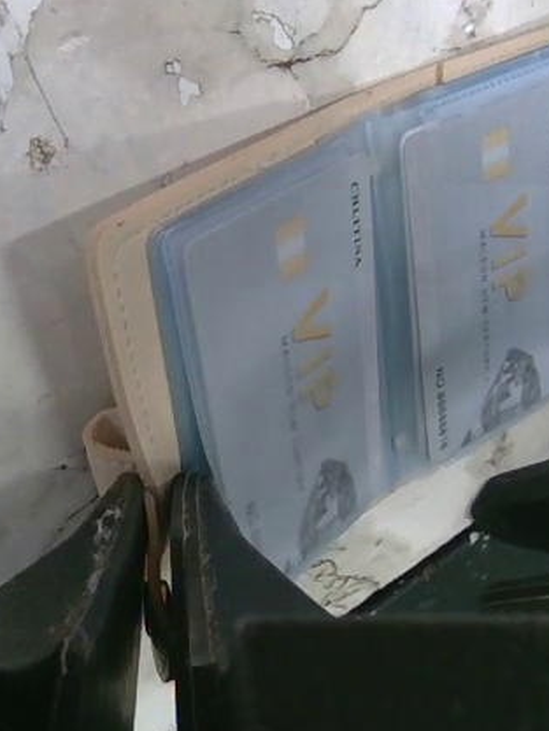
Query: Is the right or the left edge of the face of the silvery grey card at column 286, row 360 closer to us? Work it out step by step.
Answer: Normal (right, down, forward): [0.68, 0.24, -0.70]
Result: Left.
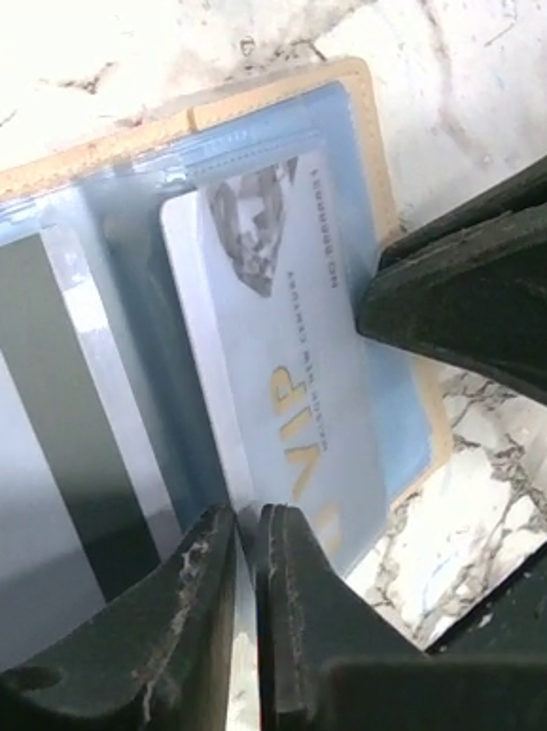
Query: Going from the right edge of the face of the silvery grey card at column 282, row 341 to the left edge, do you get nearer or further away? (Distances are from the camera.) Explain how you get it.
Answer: Normal (right, down, forward): [0.71, 0.03, -0.70]
Result: Nearer.
